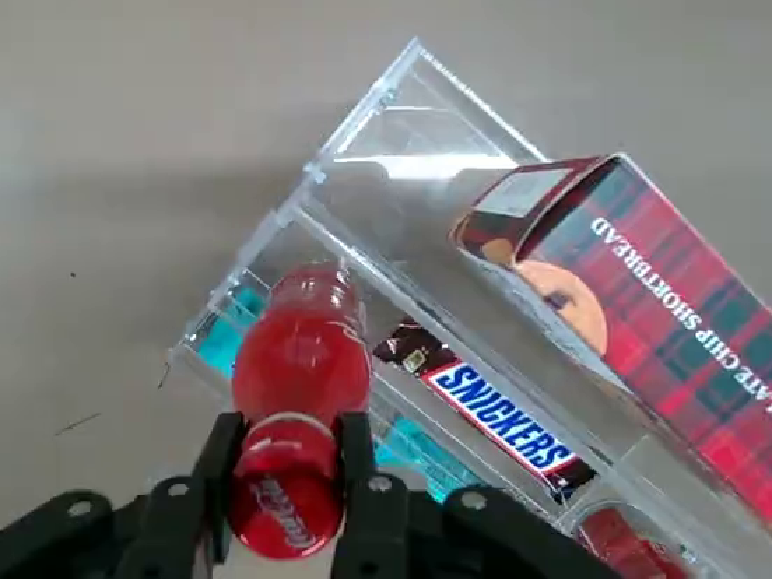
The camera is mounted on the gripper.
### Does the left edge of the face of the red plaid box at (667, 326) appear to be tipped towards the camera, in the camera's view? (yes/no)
Yes

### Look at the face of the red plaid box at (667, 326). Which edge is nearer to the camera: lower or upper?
The upper edge

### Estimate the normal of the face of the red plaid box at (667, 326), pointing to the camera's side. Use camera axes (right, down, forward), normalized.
x=0.09, y=0.19, z=-0.98

